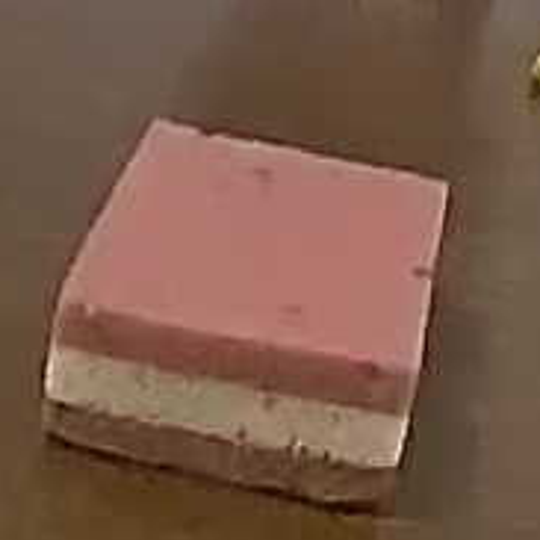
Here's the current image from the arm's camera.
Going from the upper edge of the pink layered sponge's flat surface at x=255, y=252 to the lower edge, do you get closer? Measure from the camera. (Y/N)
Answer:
Y
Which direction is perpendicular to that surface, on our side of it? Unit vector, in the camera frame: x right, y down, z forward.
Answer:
(0.17, -0.90, -0.41)
